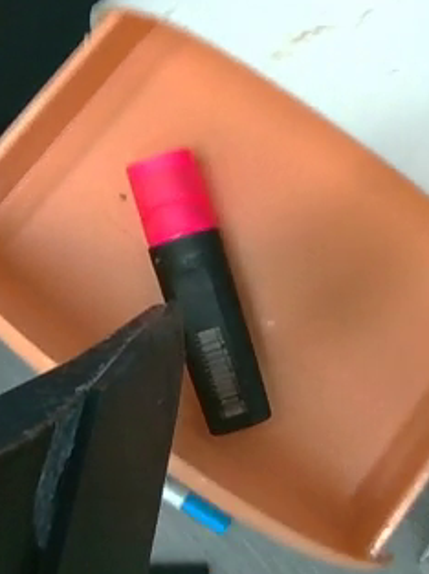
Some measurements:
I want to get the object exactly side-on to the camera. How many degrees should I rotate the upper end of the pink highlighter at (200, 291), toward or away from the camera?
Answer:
turn it toward the camera by 1 degree
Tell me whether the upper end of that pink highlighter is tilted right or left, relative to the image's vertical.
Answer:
left
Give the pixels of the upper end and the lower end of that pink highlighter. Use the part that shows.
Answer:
(157, 155) and (244, 427)
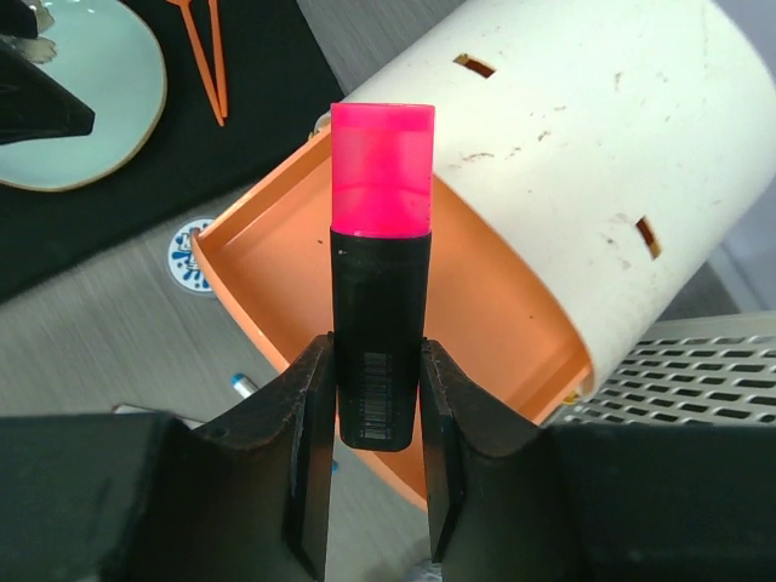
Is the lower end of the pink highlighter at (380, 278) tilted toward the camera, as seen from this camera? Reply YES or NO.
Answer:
NO
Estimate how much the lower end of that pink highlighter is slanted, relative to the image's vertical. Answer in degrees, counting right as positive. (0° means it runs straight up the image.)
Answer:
-2
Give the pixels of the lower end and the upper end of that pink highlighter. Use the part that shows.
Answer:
(376, 450) and (385, 104)
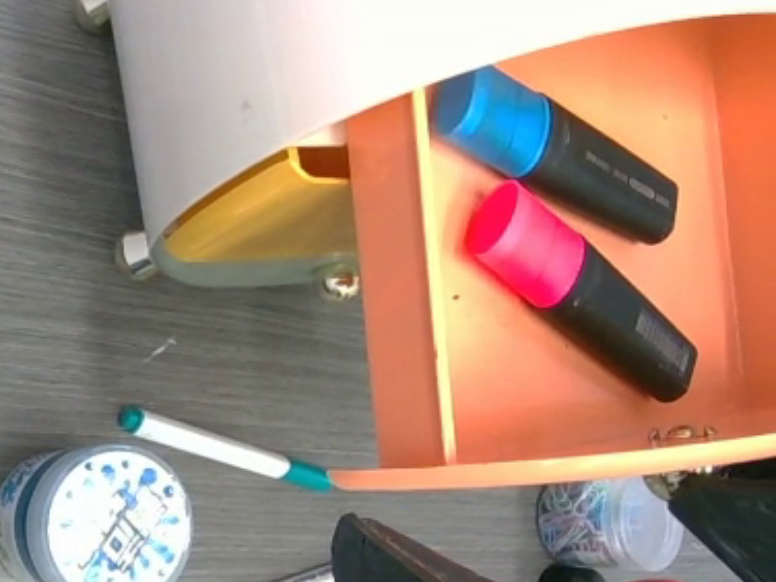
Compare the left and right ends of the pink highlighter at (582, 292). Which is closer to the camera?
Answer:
left
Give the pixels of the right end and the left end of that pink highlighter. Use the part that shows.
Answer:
(692, 387) and (480, 204)
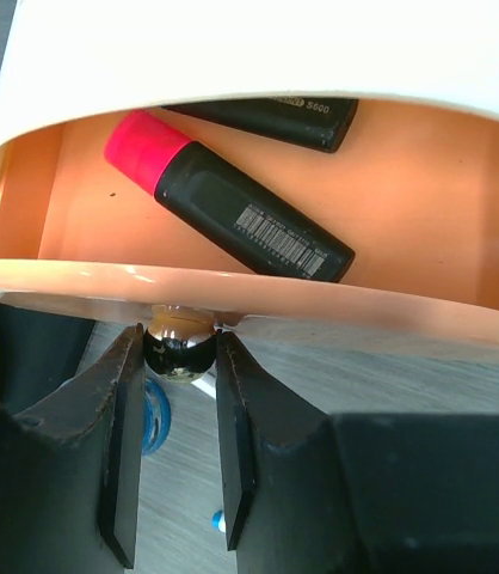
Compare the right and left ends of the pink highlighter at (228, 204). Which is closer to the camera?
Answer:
right
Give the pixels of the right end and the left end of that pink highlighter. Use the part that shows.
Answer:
(338, 280) and (115, 127)
